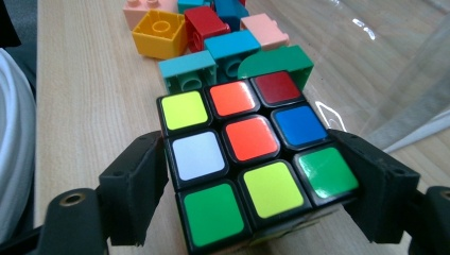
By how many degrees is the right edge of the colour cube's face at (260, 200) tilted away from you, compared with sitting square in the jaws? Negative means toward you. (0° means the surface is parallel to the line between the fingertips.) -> 3
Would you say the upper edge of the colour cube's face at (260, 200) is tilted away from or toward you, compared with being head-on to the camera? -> Away
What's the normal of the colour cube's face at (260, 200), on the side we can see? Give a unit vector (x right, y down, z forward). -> x=0.06, y=-0.52, z=-0.85
